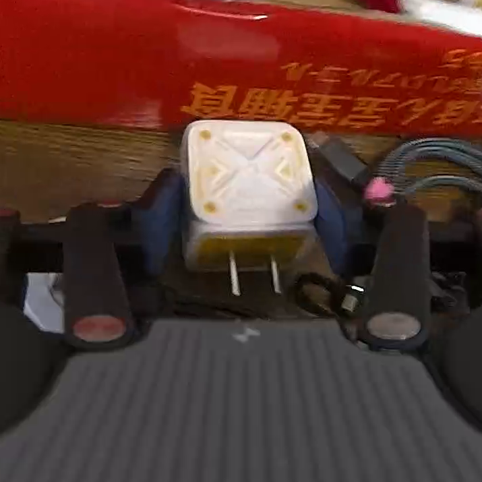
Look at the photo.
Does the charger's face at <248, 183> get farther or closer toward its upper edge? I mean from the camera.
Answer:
farther
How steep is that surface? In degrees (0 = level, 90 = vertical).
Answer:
6°
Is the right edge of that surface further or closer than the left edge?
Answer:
further
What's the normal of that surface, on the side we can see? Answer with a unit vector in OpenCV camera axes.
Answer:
(0.12, -0.40, -0.91)
